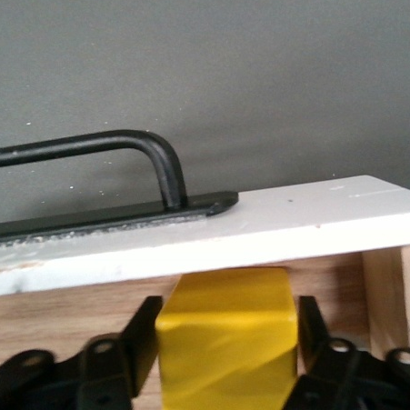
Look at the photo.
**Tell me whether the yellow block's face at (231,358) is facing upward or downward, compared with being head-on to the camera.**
Downward

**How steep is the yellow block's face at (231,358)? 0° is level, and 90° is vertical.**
6°

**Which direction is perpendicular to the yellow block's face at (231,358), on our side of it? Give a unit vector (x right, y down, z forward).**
x=-0.11, y=0.11, z=-0.99

